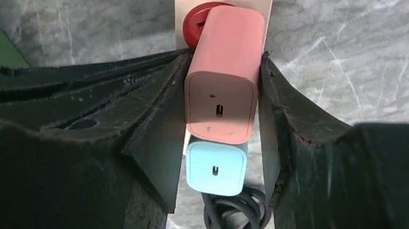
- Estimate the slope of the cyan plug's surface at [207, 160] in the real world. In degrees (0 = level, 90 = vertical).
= 3°
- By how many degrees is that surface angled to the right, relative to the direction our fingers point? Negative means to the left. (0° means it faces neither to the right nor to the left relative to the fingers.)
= -6
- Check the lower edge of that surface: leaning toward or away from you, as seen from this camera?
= away
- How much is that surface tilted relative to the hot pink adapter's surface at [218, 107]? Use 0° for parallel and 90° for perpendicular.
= 1°
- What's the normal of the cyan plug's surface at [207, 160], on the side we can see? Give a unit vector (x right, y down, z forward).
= [-0.17, 0.72, -0.68]
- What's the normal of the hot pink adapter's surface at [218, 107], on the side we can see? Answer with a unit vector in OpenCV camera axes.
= [-0.19, 0.71, -0.68]
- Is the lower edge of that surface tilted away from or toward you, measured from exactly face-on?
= away
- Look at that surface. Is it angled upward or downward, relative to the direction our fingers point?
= up
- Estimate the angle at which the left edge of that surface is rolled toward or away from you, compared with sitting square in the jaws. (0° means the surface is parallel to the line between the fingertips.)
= away by 7°
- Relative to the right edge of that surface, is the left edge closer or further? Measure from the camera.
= further
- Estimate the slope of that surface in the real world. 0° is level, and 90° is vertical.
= 5°
